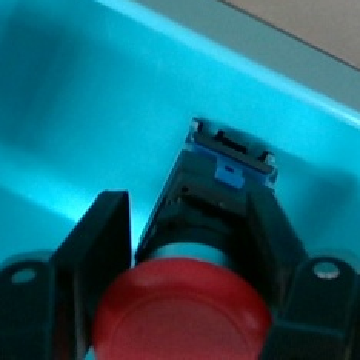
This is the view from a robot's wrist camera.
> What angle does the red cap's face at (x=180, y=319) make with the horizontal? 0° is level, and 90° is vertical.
25°
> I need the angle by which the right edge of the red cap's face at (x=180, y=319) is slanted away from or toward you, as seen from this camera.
2° toward me
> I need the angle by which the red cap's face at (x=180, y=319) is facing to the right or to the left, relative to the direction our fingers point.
3° to the right
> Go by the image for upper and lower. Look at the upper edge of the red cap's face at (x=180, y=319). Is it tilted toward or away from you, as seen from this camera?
toward me
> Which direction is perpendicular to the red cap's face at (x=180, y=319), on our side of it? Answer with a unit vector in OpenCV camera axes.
x=-0.04, y=0.08, z=-1.00
